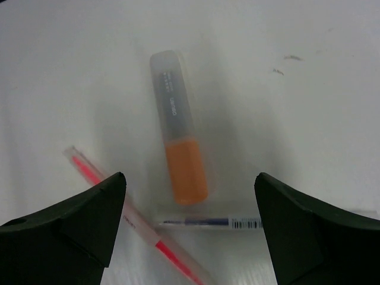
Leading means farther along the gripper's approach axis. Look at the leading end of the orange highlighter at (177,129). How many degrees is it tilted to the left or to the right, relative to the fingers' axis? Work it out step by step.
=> Ends: upper (160,51); lower (194,203)
Axis, lower to upper (right, down, forward): x=-0.21, y=-0.89, z=0.40
Fingers: x=0.00, y=-0.75, z=0.67
Result: to the left by 13°
